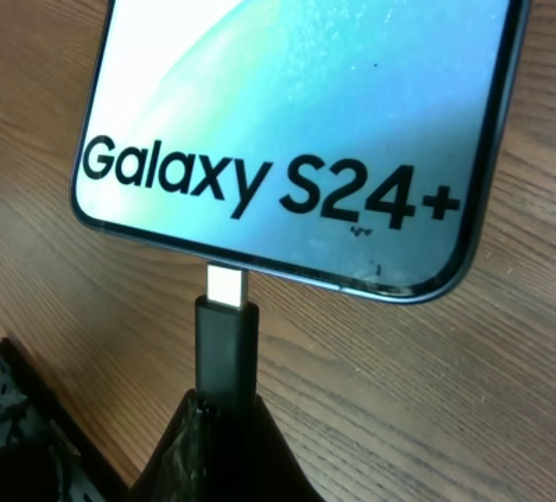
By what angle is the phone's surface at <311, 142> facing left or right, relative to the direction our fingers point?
25 deg left
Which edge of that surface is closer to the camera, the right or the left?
the right edge
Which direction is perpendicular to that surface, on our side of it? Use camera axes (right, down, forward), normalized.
(-0.30, -0.07, -0.95)
